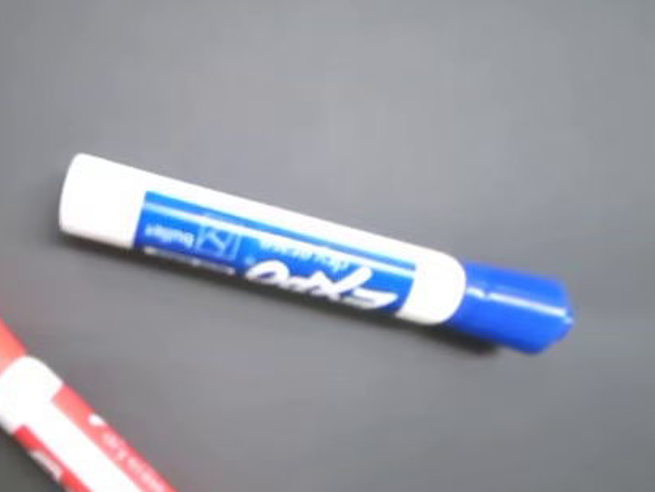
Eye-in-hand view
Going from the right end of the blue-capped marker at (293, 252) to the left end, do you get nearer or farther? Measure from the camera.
nearer
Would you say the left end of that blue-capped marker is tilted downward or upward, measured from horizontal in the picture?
up
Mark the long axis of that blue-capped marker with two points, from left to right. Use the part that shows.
(62, 191) and (571, 326)
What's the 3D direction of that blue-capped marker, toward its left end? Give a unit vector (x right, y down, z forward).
(-0.93, -0.26, -0.26)
